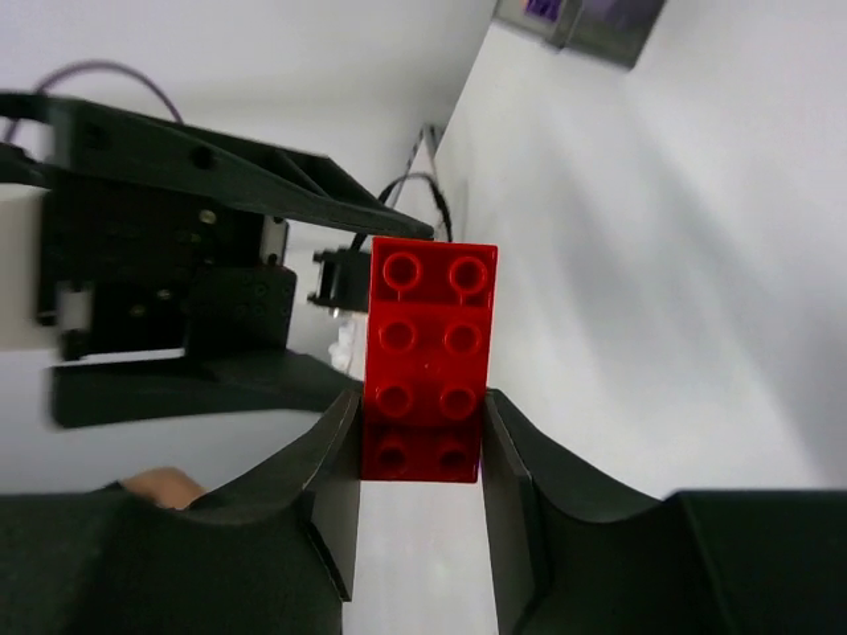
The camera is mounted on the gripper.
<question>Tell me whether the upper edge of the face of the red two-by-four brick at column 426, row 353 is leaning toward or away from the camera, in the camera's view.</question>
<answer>toward</answer>
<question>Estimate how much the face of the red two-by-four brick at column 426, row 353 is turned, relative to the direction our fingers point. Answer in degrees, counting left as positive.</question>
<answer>-4</answer>
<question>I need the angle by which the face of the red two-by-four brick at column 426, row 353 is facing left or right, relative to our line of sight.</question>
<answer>right by 3 degrees</answer>
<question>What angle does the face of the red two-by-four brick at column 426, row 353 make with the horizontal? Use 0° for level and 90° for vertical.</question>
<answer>74 degrees</answer>
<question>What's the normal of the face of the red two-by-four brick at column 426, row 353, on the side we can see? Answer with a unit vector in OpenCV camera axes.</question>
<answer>x=0.05, y=0.11, z=-0.99</answer>
